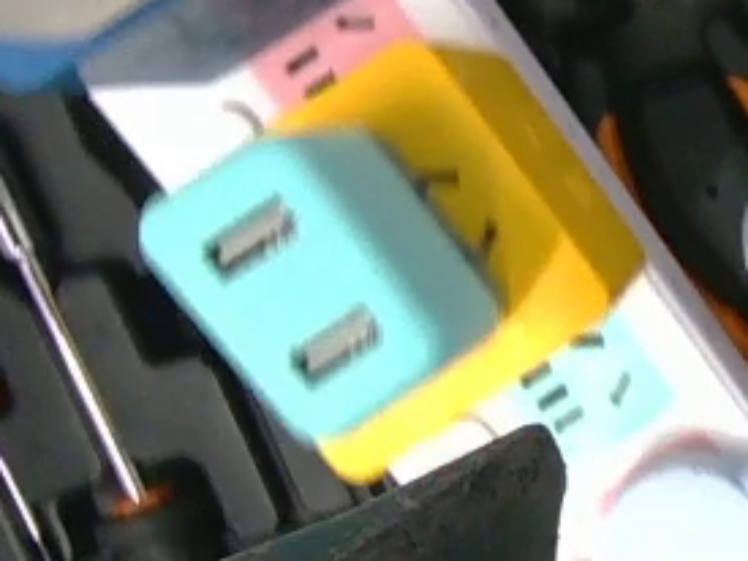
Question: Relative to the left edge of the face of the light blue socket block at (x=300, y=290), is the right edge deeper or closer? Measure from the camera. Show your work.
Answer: Normal (right, down, forward): x=-0.30, y=0.12, z=-0.95
Result: Closer.

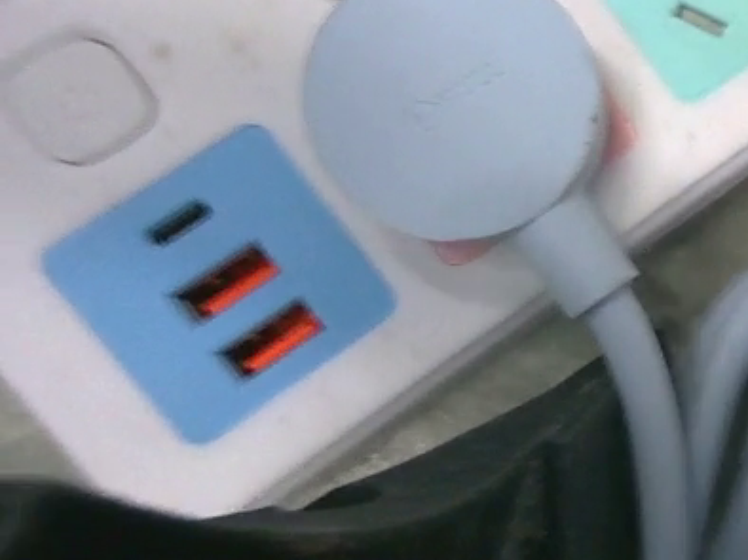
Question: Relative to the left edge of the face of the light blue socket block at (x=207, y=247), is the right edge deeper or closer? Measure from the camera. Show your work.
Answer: Normal (right, down, forward): x=-0.32, y=0.02, z=-0.95
Result: Closer.

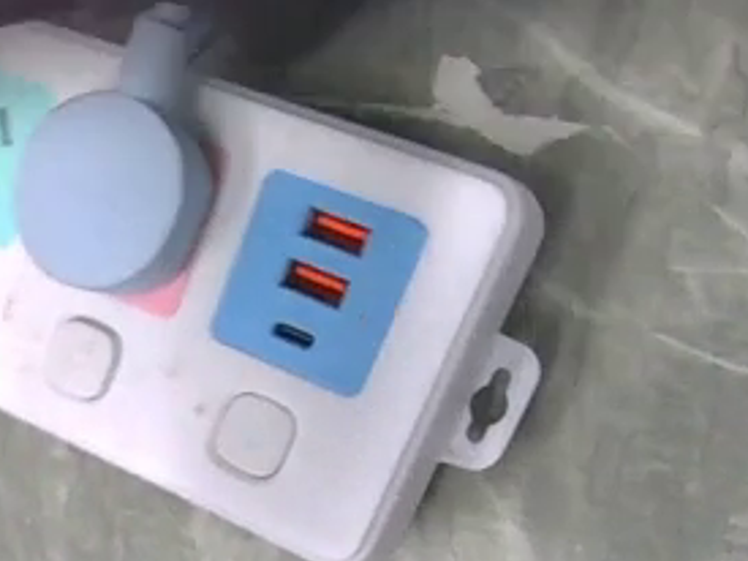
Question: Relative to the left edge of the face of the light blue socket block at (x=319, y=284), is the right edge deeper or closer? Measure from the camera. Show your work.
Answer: Normal (right, down, forward): x=-0.17, y=-0.08, z=-0.98
Result: Closer.

